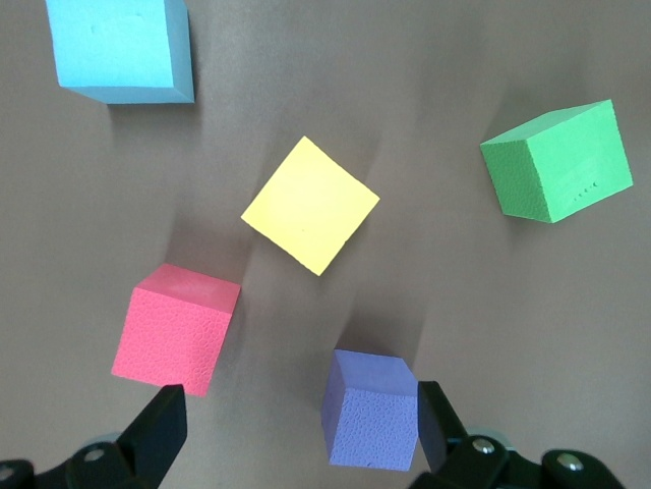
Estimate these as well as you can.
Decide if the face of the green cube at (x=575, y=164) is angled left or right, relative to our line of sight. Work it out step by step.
Normal (right, down, forward): x=0.09, y=0.20, z=-0.98
Result: right

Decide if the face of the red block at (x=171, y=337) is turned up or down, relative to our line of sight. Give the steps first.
Normal (right, down, forward): x=0.11, y=0.20, z=-0.97
Result: down

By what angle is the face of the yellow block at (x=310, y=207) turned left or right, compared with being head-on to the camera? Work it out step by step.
Normal (right, down, forward): x=0.10, y=0.21, z=-0.97
Result: 4 degrees right

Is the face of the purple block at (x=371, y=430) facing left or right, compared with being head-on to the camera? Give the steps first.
Normal (right, down, forward): x=0.08, y=0.17, z=-0.98
Result: right

